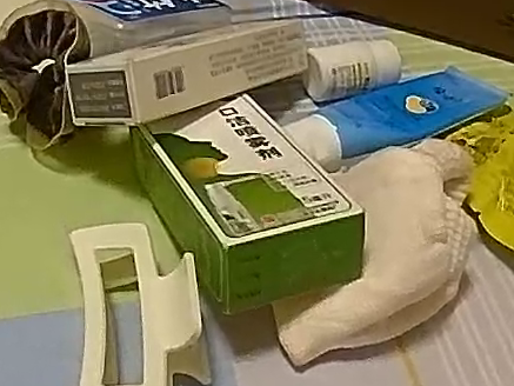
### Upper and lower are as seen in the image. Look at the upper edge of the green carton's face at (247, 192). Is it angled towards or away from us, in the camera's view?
Away from us.

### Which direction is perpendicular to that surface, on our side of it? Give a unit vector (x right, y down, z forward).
[0.00, -0.85, -0.53]

